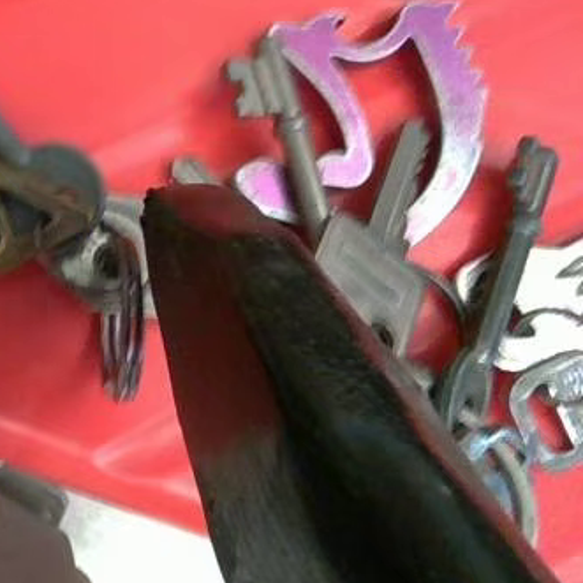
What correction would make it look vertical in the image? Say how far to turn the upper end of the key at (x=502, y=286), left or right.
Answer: turn it 18° left
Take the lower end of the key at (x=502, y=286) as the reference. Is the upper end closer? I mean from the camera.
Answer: nope
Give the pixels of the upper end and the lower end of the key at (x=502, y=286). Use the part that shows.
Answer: (x=549, y=139) and (x=456, y=428)
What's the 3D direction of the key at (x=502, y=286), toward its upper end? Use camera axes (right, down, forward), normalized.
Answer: [0.35, -0.89, 0.28]
